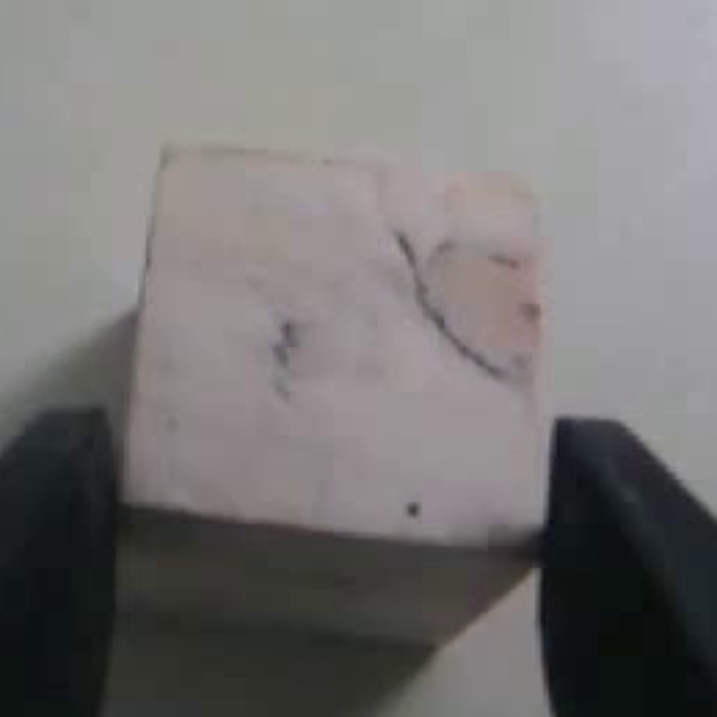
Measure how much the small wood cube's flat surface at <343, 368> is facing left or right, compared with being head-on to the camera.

12 degrees right

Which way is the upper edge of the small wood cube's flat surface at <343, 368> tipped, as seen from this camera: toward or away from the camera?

away

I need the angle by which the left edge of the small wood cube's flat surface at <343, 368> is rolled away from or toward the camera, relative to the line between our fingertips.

10 degrees toward

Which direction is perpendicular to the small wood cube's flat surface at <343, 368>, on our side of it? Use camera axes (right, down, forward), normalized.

x=0.20, y=-0.35, z=-0.91

